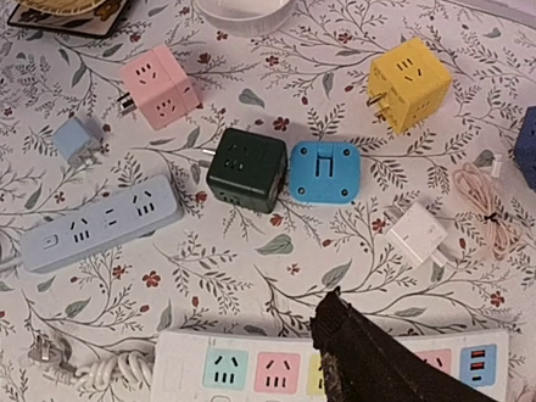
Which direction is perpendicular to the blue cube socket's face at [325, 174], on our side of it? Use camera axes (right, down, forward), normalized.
x=-0.09, y=-0.02, z=-1.00
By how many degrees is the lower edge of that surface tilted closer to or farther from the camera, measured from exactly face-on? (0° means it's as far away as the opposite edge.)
5° closer to the camera
